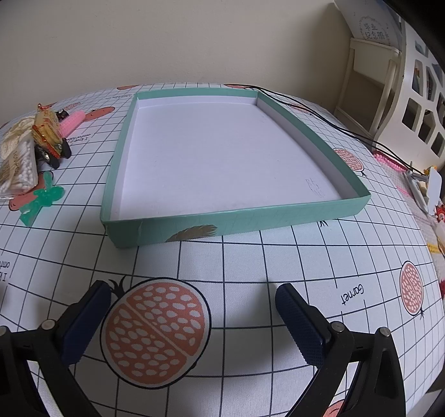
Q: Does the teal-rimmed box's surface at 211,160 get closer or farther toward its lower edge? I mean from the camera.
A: Closer.
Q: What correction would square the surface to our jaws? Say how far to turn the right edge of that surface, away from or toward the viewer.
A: 0°.
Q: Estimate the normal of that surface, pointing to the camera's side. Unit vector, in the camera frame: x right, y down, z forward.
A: x=0.13, y=-0.66, z=-0.74
